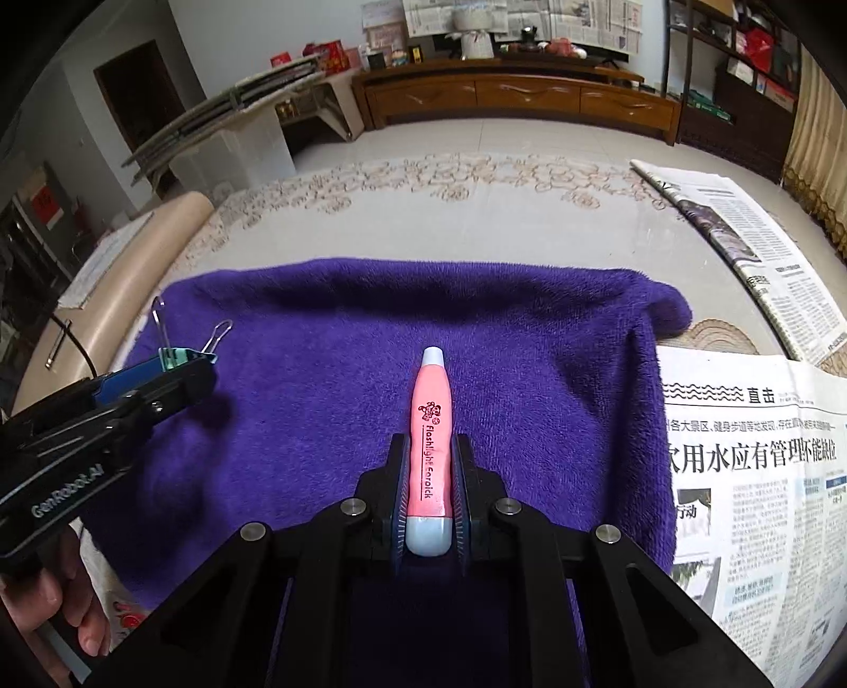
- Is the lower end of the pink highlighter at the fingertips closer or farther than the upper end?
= closer
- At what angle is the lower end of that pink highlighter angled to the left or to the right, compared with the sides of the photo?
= 1 degree left
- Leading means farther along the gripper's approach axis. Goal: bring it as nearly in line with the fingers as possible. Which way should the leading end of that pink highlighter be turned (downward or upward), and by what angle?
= turn it 36 degrees down
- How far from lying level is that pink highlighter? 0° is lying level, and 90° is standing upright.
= 6 degrees
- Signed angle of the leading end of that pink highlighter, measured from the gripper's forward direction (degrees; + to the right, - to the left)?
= 1
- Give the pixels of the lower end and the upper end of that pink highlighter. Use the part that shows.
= [429, 556] and [432, 347]
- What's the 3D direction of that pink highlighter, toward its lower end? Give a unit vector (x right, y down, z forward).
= [-0.03, 0.74, -0.67]
